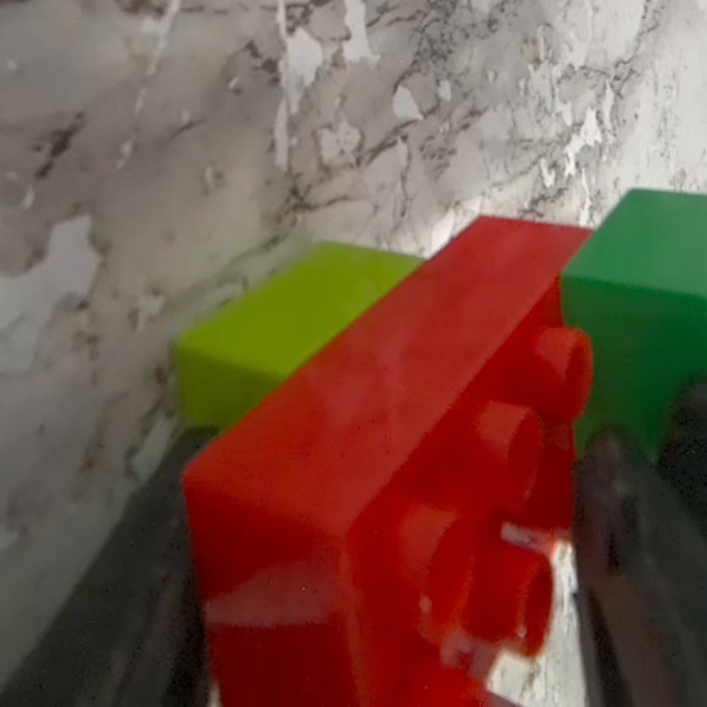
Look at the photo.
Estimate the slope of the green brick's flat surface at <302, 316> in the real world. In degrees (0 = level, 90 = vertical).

86 deg.

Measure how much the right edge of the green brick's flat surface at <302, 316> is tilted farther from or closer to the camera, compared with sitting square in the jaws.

3 deg closer to the camera.

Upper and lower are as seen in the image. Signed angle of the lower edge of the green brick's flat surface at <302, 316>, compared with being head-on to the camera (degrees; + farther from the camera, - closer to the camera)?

-61

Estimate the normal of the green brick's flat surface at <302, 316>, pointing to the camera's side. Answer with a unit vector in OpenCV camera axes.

(-0.06, -0.86, -0.51)

